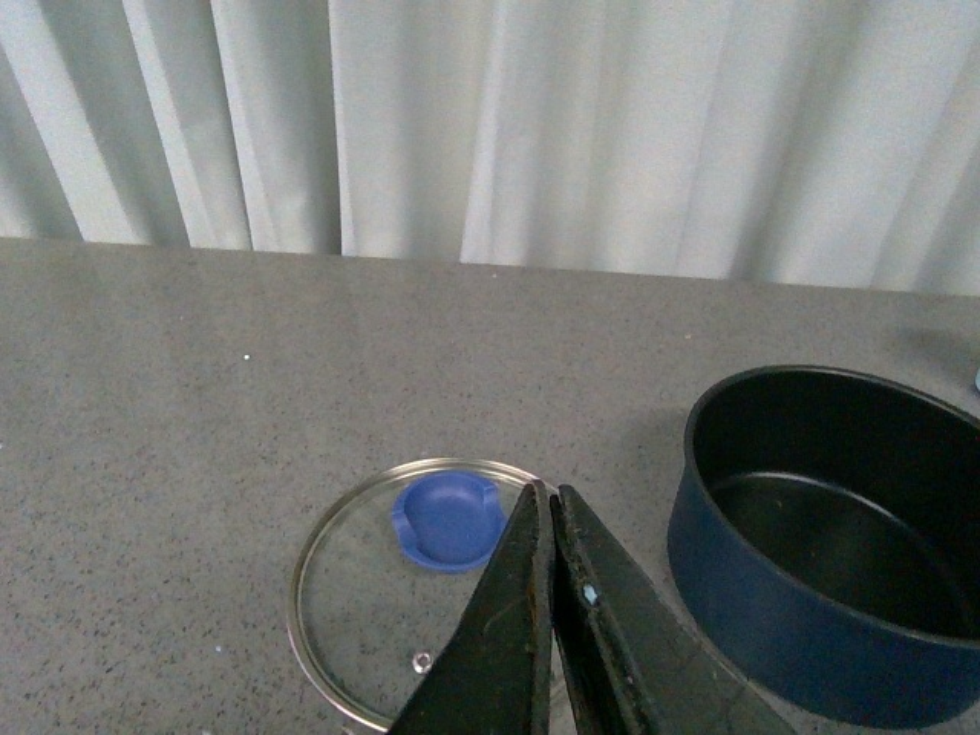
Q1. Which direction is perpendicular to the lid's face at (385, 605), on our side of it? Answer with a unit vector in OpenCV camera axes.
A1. [0.03, -0.83, -0.55]

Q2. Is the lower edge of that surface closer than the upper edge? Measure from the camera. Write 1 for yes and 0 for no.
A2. 1

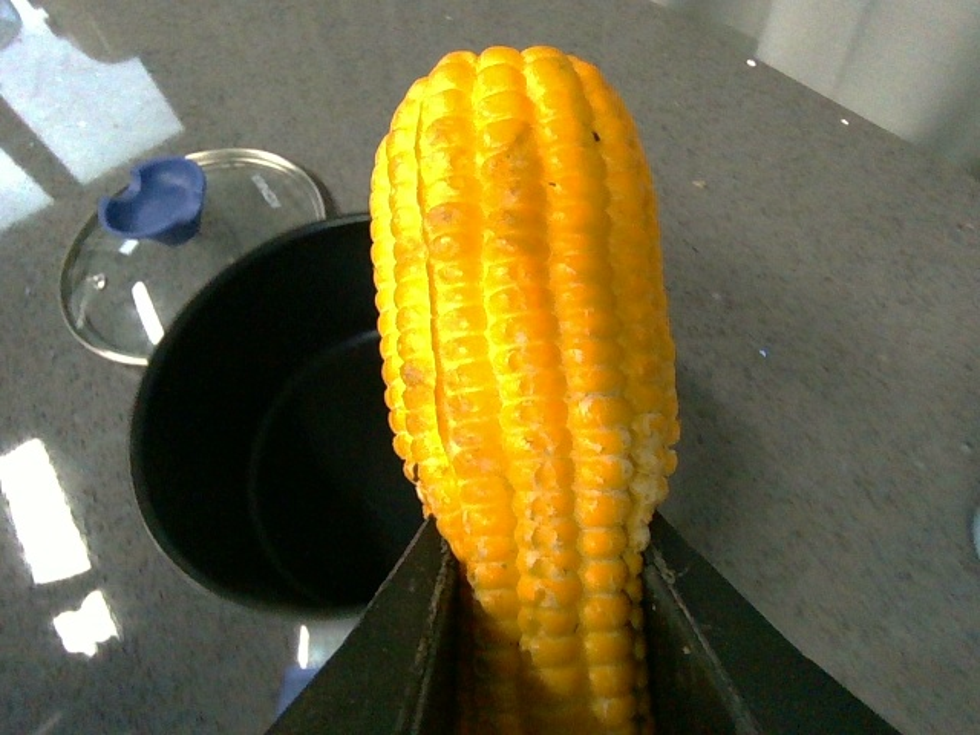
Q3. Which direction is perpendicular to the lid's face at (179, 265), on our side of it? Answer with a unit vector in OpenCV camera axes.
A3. [-0.09, -0.49, -0.86]

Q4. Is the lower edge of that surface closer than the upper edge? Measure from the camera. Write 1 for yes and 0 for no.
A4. 1

